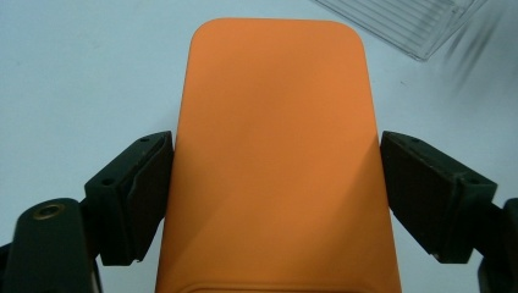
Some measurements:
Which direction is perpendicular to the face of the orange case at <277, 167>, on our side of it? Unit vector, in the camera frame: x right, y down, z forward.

x=0.04, y=-0.36, z=-0.93

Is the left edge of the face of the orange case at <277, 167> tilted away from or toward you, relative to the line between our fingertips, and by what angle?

2° toward

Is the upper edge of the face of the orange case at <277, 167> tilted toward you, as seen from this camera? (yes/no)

no

